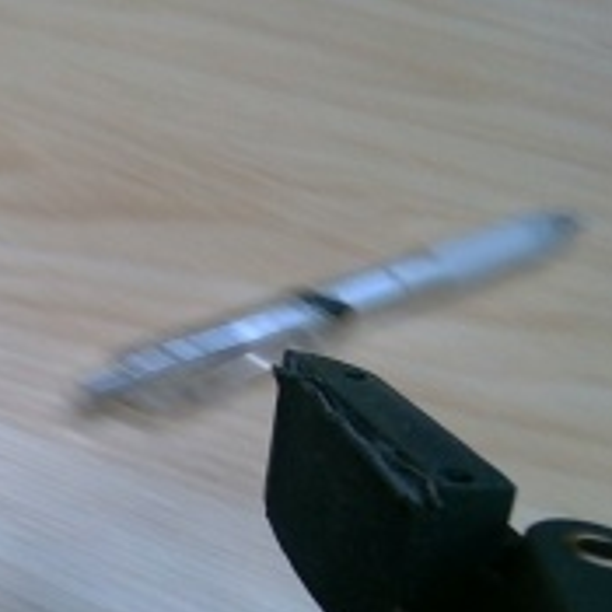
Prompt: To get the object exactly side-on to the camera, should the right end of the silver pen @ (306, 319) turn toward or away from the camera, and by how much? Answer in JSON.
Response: {"turn": "toward", "degrees": 43}

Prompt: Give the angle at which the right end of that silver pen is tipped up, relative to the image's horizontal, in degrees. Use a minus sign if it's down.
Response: 21

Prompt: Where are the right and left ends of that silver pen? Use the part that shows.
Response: (576, 217) and (87, 401)

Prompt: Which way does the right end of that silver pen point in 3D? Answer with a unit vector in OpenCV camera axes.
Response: [0.73, -0.27, 0.63]

